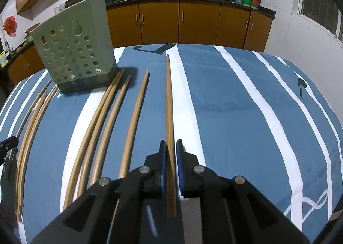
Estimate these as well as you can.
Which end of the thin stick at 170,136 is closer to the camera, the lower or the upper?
Lower.

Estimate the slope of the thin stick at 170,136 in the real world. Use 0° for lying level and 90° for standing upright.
0°.

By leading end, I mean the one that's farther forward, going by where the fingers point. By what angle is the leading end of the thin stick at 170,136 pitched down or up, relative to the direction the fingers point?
35° up.

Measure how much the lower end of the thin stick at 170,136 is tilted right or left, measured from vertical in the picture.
1° right.

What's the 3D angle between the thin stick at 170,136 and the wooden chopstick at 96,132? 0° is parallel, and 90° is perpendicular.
4°.

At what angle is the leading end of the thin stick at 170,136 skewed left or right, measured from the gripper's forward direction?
2° left.

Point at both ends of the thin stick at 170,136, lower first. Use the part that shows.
172,217 and 168,54

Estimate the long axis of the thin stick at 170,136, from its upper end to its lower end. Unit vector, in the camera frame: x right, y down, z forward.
[0.03, 0.81, -0.58]

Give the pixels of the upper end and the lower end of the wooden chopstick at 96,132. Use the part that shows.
124,69 and 79,197

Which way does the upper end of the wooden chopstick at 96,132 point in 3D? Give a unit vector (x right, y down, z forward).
[0.05, -0.83, 0.56]

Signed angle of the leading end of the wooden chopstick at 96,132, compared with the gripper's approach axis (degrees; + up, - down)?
37

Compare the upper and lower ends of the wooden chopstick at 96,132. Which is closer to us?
Lower.

